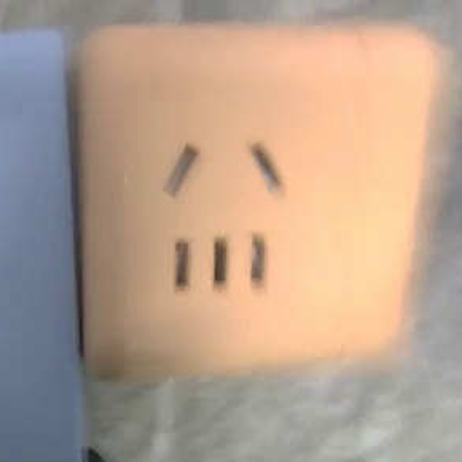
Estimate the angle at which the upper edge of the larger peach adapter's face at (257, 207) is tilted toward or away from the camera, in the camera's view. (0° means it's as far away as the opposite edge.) 4 deg toward
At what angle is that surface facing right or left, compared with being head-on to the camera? 26 deg right
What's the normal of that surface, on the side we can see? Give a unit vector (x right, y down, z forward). x=0.41, y=0.09, z=-0.91
